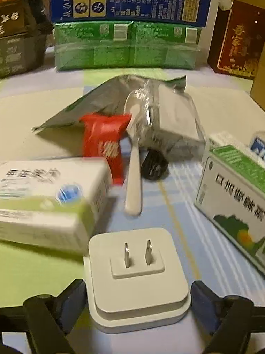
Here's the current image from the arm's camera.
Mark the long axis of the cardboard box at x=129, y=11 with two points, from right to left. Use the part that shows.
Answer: x=207, y=20 and x=50, y=14
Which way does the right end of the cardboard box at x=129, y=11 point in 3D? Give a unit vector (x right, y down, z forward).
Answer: x=0.98, y=-0.09, z=0.20
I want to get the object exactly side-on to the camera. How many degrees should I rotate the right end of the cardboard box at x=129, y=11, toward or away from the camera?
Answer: turn it 12 degrees toward the camera
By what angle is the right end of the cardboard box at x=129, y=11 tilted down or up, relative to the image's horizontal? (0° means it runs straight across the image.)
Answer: 2 degrees down
